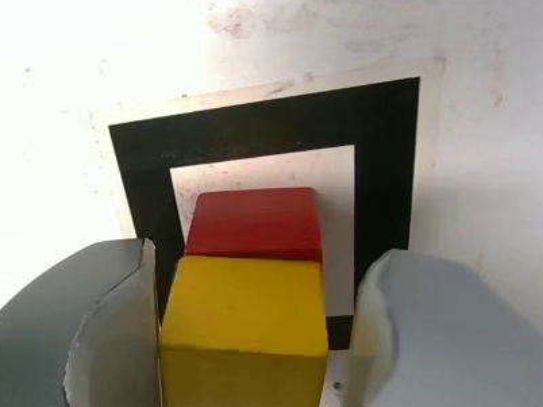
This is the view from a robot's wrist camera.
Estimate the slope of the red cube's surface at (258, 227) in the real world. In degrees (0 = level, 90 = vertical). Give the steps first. Normal (right, down, forward): [-0.01, -0.89, -0.46]
Up: [0.01, 0.45, -0.89]
Result: 90°.
